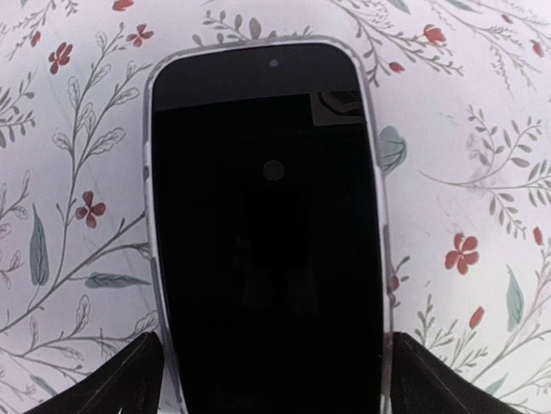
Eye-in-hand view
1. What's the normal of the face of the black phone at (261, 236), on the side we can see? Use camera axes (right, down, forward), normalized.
(-0.01, -0.05, -1.00)
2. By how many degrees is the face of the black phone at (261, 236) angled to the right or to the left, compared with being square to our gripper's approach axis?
left by 1 degree
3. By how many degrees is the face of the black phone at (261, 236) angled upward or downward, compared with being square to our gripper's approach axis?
up by 29 degrees
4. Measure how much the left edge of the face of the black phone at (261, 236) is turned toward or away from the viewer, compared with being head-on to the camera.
away by 3 degrees
